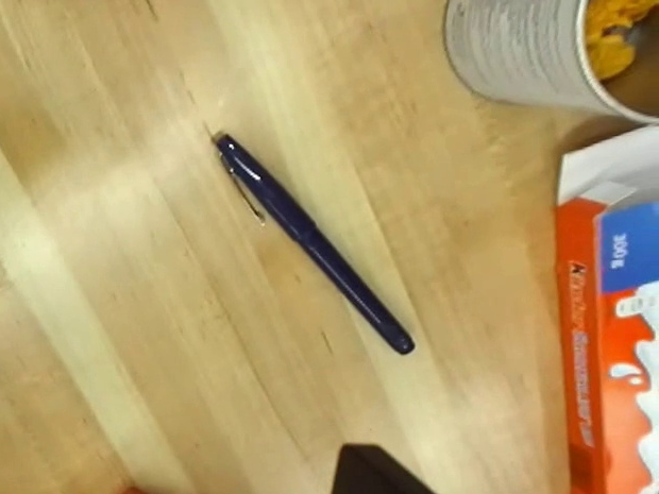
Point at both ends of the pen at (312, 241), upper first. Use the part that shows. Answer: (219, 135) and (411, 352)
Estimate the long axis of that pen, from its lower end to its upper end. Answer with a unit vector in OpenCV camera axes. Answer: x=-0.58, y=-0.70, z=-0.41
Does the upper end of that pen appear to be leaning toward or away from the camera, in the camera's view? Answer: Toward
